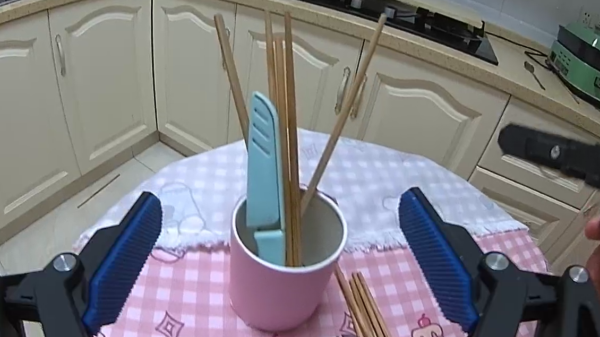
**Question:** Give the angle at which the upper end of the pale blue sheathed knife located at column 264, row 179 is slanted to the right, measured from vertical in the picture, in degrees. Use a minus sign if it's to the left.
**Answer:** -2

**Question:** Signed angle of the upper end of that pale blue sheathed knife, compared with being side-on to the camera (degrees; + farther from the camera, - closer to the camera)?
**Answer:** -17

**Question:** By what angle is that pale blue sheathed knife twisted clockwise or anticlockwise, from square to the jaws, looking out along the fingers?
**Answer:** Anticlockwise by 2°.

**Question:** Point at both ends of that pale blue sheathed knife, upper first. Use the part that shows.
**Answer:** column 262, row 91 and column 267, row 267

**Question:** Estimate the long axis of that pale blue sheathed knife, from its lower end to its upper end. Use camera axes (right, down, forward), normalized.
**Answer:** [-0.01, -0.97, -0.23]

